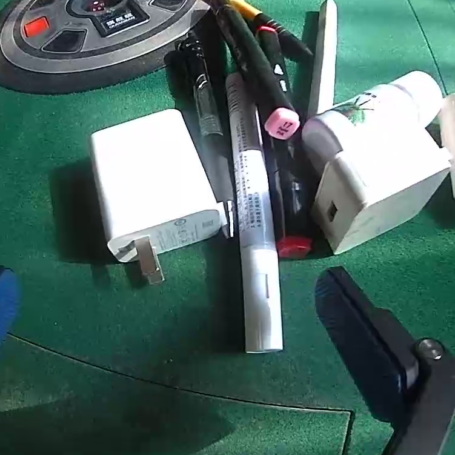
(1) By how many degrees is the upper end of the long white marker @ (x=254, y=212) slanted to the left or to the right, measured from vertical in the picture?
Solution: left by 6 degrees
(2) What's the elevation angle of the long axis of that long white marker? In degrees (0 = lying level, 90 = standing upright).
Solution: 3 degrees
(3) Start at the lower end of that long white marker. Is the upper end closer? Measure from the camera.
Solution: no
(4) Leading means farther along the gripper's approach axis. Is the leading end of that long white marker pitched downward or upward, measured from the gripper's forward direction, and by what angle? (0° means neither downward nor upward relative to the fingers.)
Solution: up by 43 degrees
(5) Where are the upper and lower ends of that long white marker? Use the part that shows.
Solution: (x=235, y=71) and (x=265, y=353)
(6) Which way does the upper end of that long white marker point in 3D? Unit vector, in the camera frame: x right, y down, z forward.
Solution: x=-0.07, y=-0.93, z=0.36
